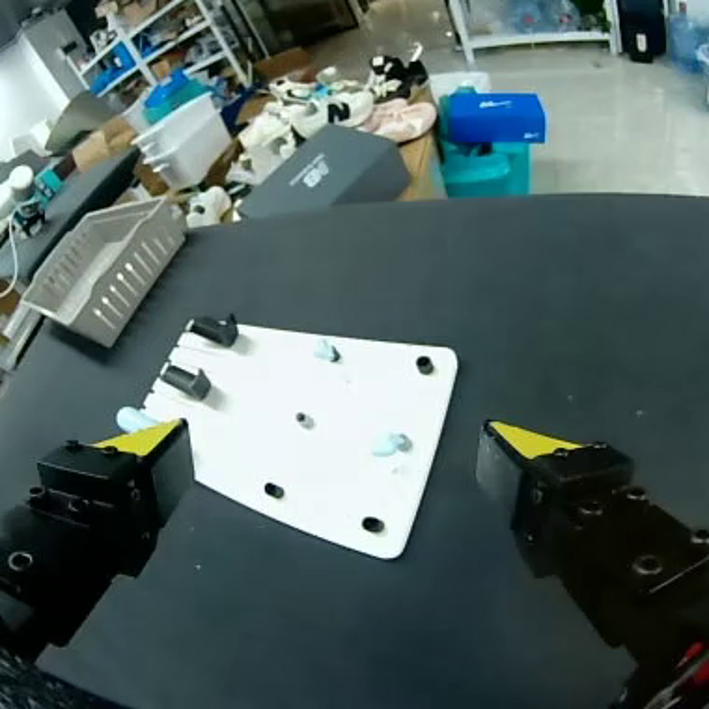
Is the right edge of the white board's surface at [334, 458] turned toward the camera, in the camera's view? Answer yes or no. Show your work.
Normal (right, down, forward): (-0.35, -0.50, -0.79)
Result: Yes
